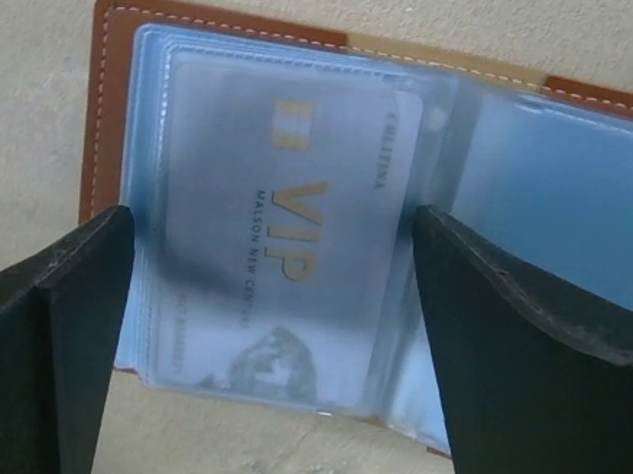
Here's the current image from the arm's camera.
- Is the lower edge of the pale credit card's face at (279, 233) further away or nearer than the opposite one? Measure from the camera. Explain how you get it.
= Normal (right, down, forward): [-0.04, 0.45, -0.89]
Result: further away
